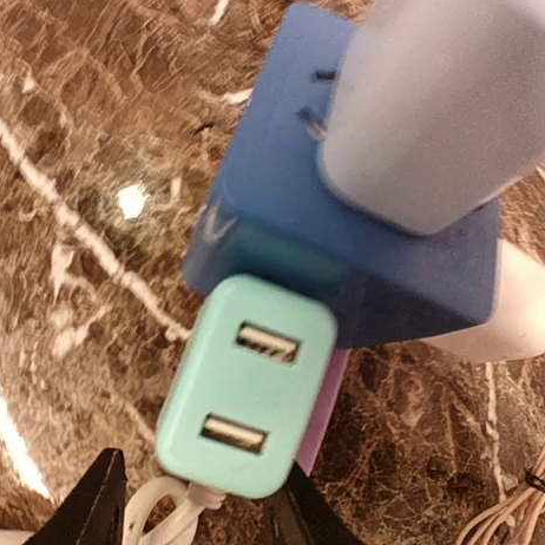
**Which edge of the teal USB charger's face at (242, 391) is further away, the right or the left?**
Right

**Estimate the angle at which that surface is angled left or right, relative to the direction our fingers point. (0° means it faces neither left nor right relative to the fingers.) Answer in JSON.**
{"direction": "right", "degrees": 3}

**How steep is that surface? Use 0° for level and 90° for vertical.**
3 degrees

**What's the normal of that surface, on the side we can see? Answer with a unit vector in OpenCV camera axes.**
[0.22, -0.20, -0.95]

